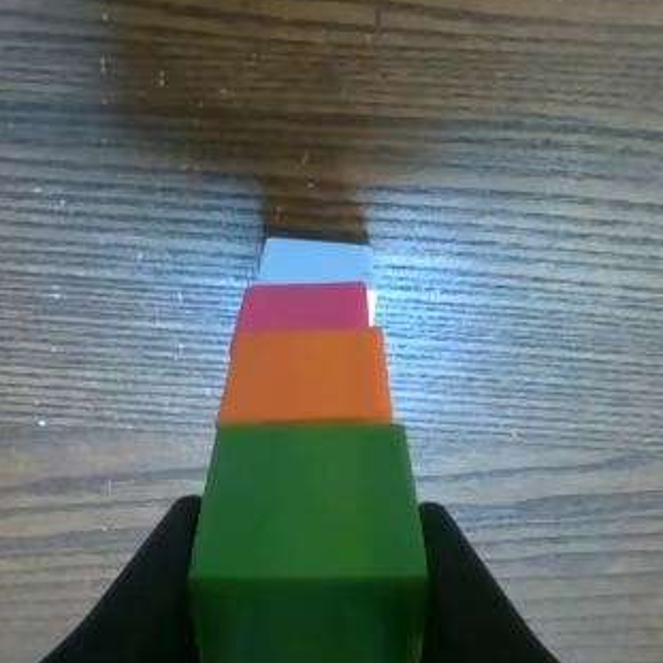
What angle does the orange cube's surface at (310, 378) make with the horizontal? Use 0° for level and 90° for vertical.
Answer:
88 degrees
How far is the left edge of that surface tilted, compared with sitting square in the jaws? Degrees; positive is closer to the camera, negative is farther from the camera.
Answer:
-5
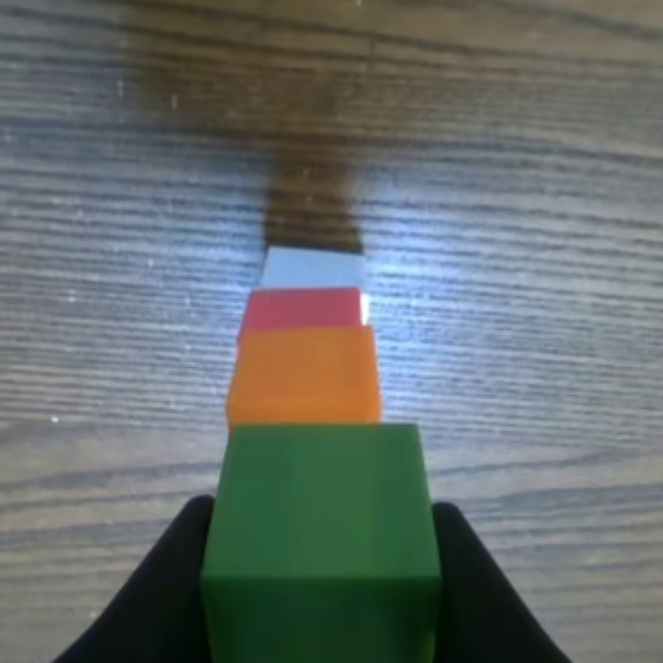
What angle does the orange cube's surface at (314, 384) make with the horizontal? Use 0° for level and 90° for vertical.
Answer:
77 degrees
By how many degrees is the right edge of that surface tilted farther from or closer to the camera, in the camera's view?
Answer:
closer by 7 degrees
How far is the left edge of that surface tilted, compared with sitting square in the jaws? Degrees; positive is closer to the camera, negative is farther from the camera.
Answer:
-5
